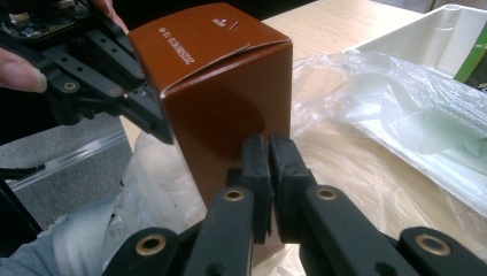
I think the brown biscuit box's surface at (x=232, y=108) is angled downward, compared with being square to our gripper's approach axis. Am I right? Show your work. Normal (right, down, forward): [0.43, 0.62, -0.66]
Fingers: [-0.01, -0.31, 0.95]
Result: Yes.
